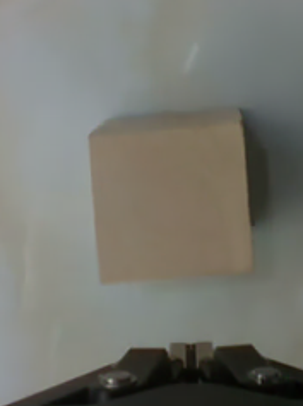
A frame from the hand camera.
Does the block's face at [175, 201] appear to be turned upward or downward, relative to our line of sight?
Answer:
Down
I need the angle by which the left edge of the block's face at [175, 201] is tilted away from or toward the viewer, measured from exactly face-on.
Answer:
Away by 1 deg
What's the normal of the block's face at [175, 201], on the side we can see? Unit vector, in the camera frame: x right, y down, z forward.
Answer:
[-0.05, 0.18, -0.98]
